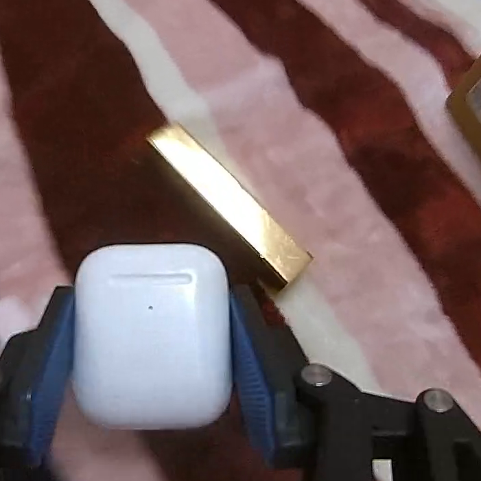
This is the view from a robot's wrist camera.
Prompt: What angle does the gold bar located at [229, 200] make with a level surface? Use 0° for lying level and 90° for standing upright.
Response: 3°

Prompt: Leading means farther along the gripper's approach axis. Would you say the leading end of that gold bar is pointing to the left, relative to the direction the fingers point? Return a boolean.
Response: true

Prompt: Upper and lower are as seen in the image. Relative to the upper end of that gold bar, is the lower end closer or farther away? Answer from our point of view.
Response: closer

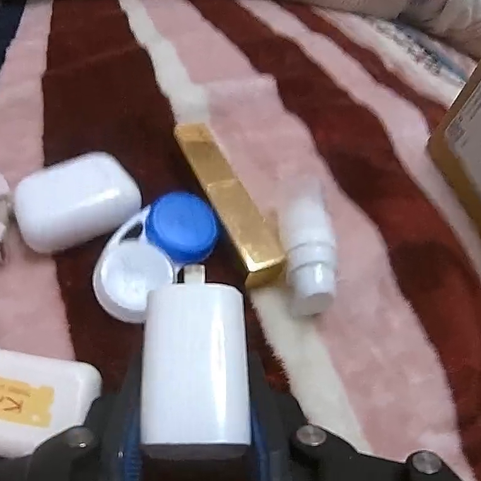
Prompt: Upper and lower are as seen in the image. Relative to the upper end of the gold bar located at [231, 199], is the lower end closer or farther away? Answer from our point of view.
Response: closer

